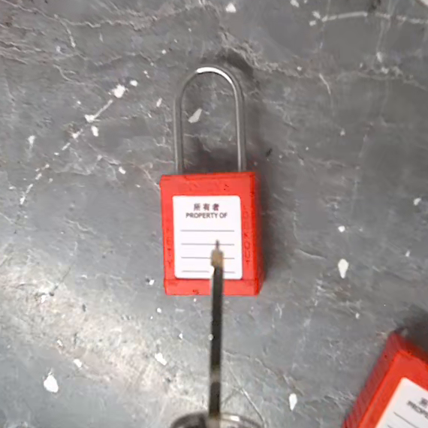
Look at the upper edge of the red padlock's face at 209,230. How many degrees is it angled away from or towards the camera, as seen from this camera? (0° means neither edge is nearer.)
8 degrees towards the camera

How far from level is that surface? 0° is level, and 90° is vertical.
1 degree

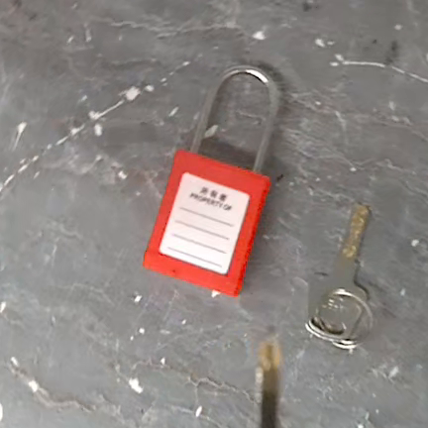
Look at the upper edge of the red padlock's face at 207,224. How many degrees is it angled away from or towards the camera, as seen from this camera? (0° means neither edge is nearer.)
7 degrees away from the camera

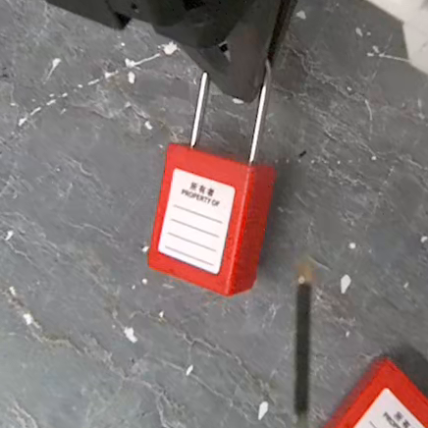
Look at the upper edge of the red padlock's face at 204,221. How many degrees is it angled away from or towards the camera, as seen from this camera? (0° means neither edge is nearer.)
0 degrees

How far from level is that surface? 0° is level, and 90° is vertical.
13 degrees

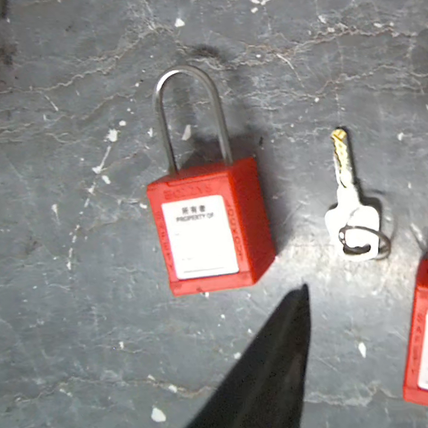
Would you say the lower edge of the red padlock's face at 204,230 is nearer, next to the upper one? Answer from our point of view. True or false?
false

